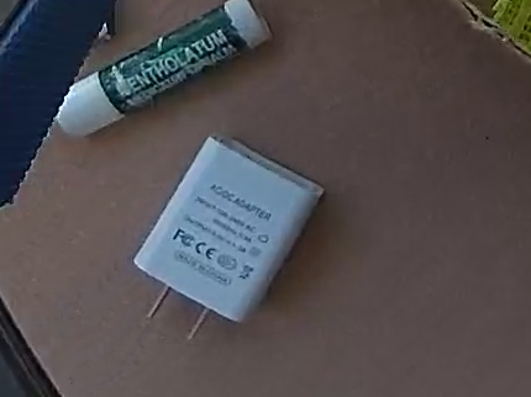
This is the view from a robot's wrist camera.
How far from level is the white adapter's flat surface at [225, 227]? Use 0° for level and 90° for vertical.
1 deg
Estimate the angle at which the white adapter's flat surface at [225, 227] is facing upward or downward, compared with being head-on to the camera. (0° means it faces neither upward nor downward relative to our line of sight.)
9 deg down
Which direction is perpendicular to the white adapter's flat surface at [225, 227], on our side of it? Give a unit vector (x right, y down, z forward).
x=-0.11, y=0.12, z=-0.99
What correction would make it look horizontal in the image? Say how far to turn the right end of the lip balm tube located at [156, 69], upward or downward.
turn it 28 deg down
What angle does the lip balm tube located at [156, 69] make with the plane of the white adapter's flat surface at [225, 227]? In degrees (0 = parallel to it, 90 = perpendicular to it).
3 deg
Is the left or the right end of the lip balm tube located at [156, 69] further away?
left
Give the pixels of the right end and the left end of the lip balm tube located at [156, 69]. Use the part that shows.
[259, 12] and [53, 123]
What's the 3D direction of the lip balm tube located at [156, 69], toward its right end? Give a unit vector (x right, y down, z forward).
x=0.84, y=-0.51, z=-0.20
